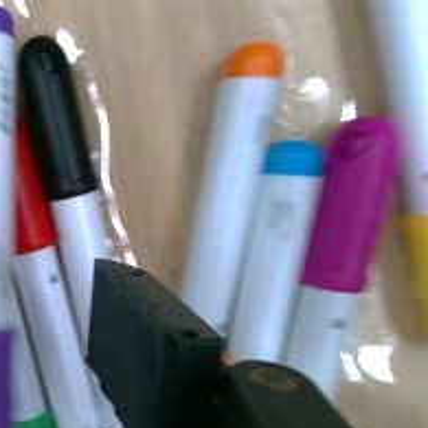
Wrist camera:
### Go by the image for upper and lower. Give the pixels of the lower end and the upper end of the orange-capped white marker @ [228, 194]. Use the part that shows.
[198, 329] and [262, 42]

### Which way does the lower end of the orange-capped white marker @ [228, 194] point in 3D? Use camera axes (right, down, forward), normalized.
x=-0.17, y=0.98, z=0.10

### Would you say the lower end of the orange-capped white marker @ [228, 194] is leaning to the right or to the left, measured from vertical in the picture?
left

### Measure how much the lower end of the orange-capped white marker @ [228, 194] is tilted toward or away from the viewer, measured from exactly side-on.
4 deg away

